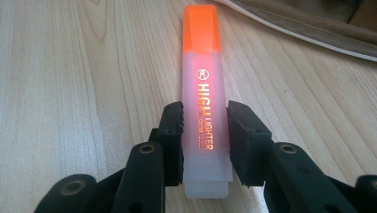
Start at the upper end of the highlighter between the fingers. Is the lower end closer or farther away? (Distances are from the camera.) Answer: closer
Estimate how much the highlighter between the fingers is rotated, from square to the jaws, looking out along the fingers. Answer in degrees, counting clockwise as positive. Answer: 0
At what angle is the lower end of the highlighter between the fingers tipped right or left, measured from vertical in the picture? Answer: 2° right
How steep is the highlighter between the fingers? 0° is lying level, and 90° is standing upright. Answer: 0°
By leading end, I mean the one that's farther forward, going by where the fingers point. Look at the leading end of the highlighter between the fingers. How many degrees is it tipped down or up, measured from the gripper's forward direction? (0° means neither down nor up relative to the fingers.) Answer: 51° up
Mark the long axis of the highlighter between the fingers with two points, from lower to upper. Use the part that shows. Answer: column 207, row 198 and column 202, row 4
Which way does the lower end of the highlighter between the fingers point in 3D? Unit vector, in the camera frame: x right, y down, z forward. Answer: (0.00, 0.93, -0.36)
